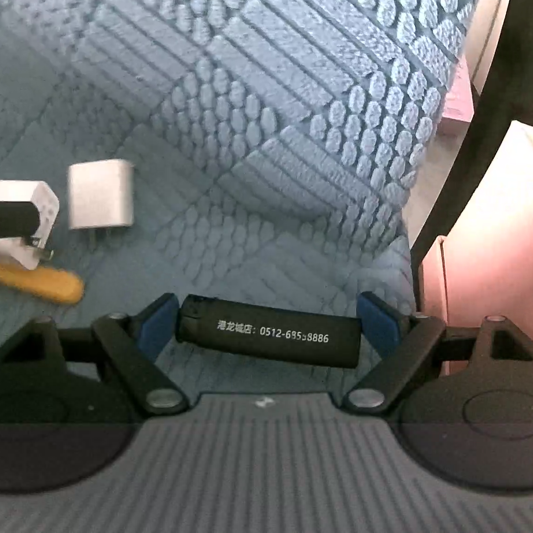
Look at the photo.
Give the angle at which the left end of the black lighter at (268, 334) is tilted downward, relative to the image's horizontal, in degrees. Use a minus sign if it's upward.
-10
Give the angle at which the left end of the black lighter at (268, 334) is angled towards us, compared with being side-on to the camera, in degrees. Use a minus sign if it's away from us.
-4
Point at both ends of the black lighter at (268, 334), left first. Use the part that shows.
(177, 315) and (360, 347)
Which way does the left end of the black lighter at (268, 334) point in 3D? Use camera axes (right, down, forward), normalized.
(-0.98, -0.16, 0.10)
